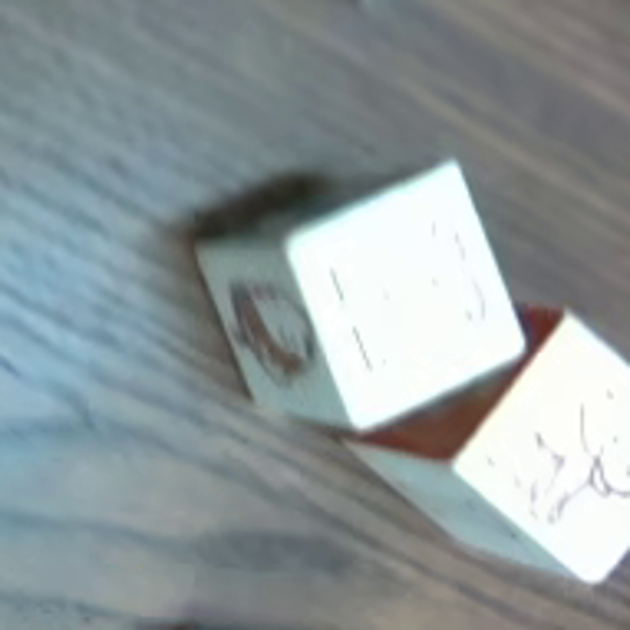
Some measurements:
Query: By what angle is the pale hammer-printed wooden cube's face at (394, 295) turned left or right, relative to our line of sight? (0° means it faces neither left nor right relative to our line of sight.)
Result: right by 36 degrees
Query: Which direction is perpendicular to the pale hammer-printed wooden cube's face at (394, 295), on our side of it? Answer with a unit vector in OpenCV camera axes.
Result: (0.53, 0.03, -0.85)
